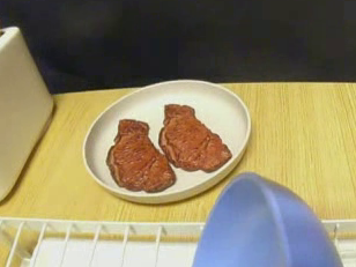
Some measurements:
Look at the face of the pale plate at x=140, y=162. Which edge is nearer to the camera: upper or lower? lower
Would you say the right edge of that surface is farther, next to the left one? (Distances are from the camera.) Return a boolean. false
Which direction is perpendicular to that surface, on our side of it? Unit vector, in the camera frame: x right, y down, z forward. (-0.20, -0.71, -0.67)
